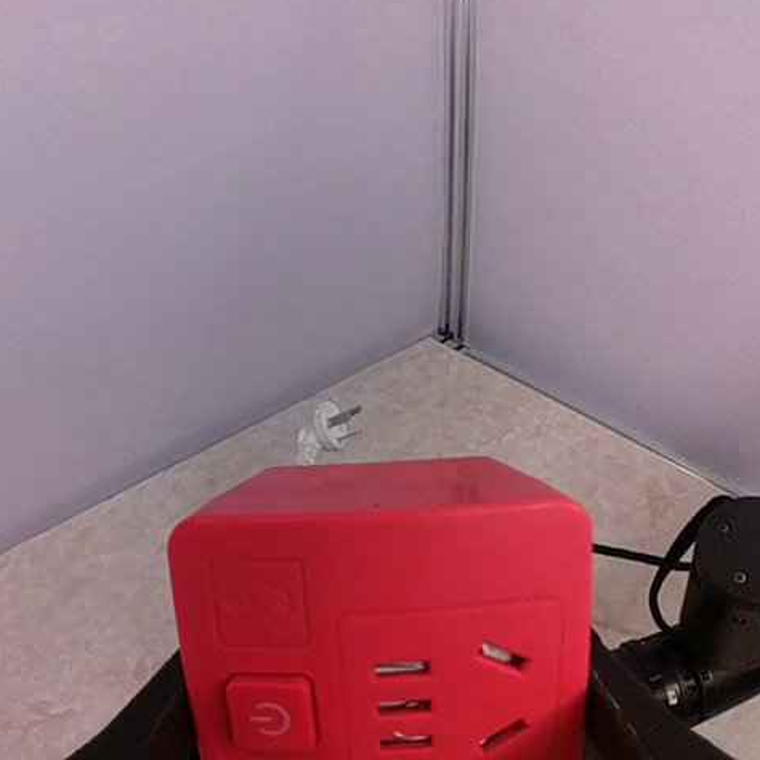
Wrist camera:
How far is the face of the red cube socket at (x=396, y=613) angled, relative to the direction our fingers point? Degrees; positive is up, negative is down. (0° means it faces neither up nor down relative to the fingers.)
31

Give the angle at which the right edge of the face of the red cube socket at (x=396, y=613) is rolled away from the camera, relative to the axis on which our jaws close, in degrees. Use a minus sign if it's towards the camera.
2

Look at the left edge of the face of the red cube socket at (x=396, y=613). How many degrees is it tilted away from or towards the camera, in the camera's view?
Towards the camera by 3°

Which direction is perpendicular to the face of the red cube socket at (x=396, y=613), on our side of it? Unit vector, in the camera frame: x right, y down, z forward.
[0.03, -0.08, -1.00]

